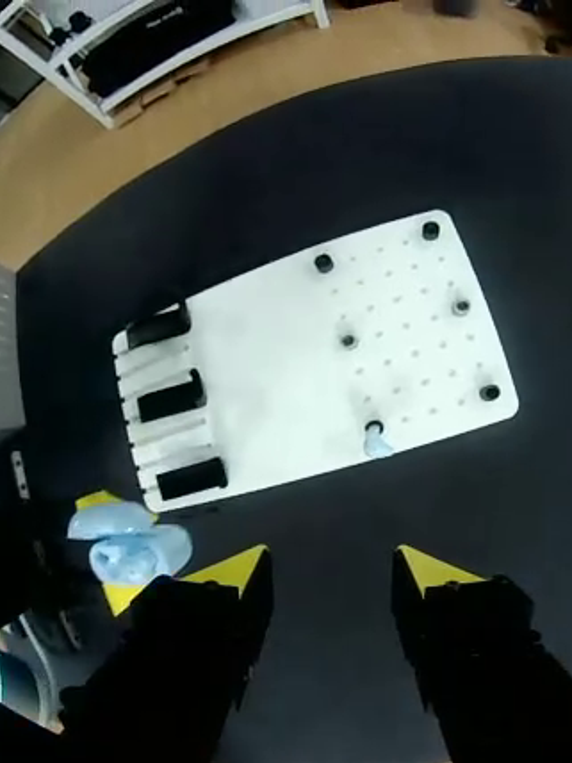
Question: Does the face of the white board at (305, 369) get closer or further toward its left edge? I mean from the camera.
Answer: Further

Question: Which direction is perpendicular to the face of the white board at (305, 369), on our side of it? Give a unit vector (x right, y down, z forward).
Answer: (-0.29, -0.09, -0.95)

